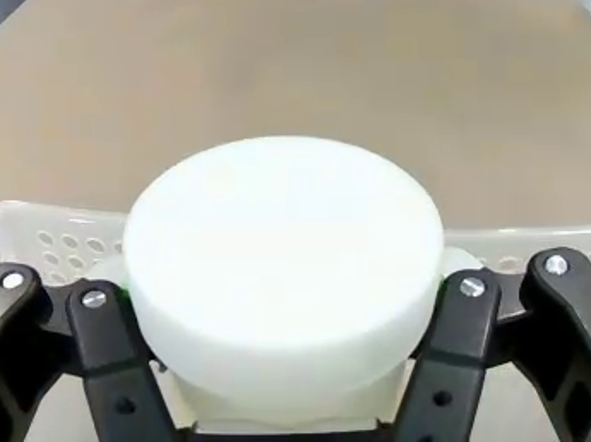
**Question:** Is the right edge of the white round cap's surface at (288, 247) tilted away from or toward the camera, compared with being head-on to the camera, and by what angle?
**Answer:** Toward by 4 deg

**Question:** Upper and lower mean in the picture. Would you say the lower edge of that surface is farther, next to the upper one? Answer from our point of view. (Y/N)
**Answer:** N

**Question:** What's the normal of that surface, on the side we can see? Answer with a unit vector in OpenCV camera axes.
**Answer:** [-0.04, -0.71, -0.70]

